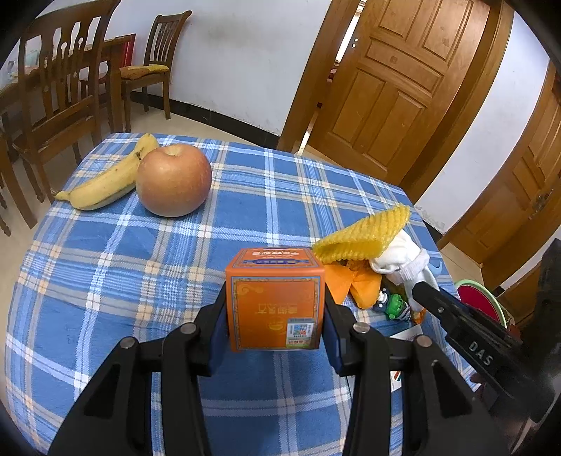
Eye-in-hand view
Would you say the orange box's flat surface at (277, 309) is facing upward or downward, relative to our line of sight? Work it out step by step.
Normal (right, down, forward): [0.07, 0.08, -0.99]
Result: down
